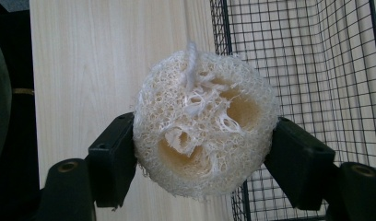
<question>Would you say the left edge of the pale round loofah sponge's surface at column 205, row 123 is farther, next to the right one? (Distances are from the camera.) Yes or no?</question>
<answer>No.</answer>
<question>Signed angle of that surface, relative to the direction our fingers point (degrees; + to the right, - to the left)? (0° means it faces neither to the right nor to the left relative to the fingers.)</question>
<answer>4</answer>
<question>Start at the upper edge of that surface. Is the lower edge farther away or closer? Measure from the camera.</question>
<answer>Farther away.</answer>
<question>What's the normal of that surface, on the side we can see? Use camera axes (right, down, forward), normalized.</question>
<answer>x=0.12, y=0.15, z=-0.98</answer>
